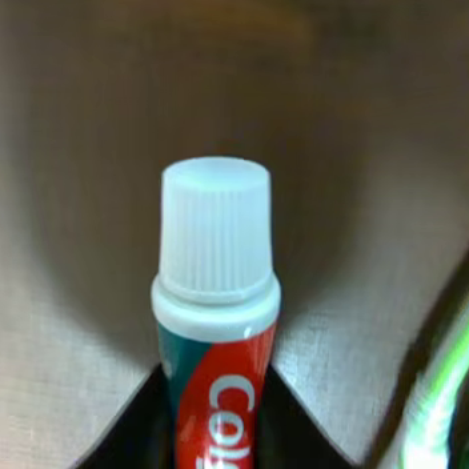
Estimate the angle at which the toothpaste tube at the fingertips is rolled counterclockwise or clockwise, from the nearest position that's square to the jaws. 2 degrees counterclockwise
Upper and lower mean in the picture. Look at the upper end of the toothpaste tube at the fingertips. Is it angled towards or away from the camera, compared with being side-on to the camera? Towards
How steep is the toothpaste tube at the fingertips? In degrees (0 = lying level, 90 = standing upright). 17 degrees
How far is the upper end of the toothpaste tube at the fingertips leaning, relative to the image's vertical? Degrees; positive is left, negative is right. 1
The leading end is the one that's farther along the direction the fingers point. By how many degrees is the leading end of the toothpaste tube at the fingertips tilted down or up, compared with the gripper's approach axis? 72 degrees up
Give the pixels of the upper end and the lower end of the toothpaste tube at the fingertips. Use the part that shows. 211,158 and 216,468
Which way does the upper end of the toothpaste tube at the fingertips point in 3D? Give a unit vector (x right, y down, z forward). x=-0.01, y=-0.99, z=-0.16
